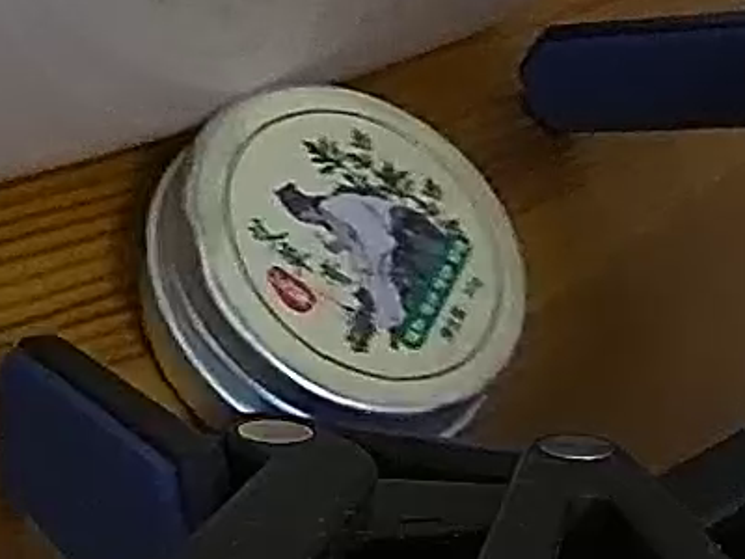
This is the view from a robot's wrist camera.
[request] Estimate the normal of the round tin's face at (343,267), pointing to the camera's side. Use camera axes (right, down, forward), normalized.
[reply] (0.44, -0.56, -0.70)
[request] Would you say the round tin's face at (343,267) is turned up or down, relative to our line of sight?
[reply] up
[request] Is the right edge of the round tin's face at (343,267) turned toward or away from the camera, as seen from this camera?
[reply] away
